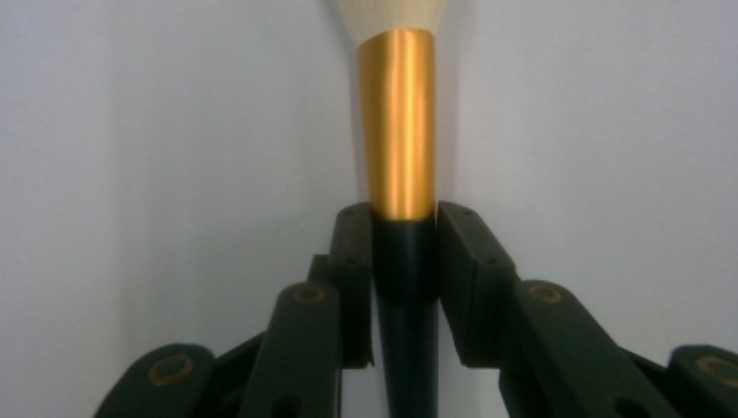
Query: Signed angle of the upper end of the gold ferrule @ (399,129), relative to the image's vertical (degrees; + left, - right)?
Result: 2
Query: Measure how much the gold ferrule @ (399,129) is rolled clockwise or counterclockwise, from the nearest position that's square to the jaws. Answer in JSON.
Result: {"direction": "counterclockwise", "degrees": 3}
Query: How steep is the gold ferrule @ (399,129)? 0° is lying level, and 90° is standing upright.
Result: 5 degrees
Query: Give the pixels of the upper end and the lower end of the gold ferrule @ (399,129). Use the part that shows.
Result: (395,30) and (402,220)
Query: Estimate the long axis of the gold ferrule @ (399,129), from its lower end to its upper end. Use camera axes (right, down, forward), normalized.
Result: [-0.04, -0.99, -0.11]
